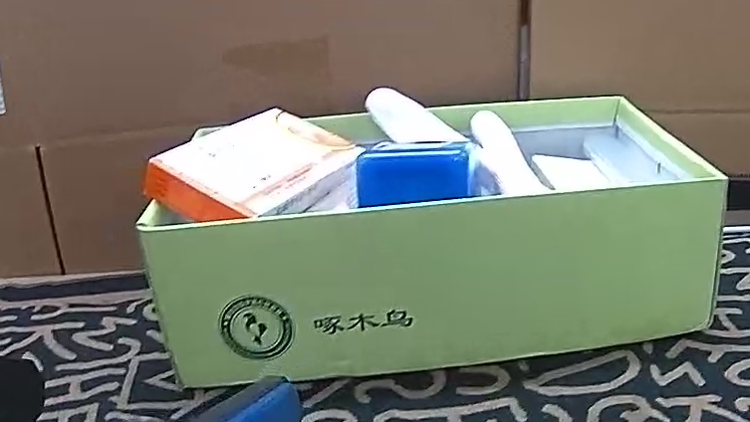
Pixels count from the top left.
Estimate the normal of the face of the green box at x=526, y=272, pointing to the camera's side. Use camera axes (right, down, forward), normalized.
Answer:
x=0.09, y=0.39, z=-0.92
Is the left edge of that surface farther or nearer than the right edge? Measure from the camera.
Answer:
Nearer.
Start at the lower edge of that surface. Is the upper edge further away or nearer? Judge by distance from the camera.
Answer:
Nearer.
